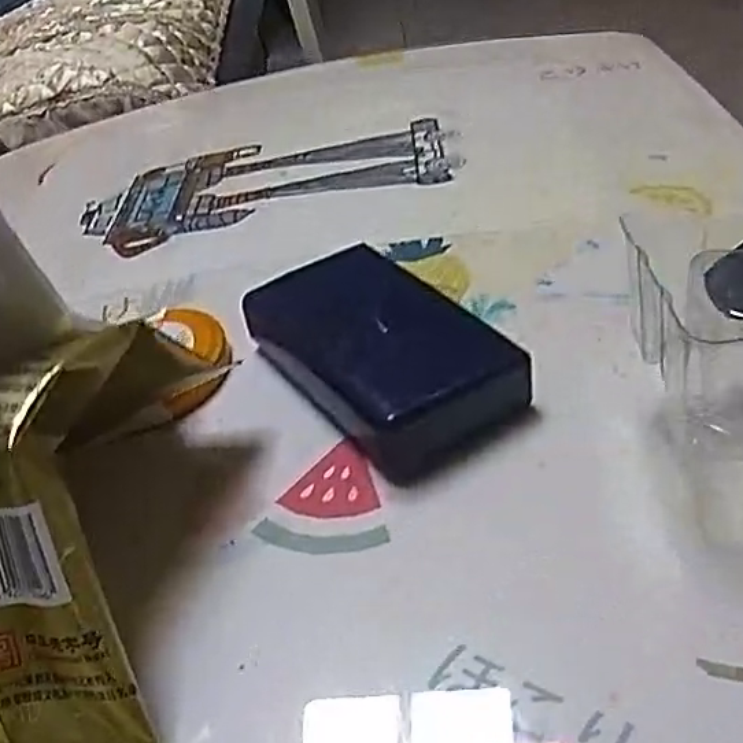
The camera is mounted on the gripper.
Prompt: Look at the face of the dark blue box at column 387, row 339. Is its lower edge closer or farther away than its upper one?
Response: closer

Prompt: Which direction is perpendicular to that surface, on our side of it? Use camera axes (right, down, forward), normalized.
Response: [-0.17, -0.77, -0.61]

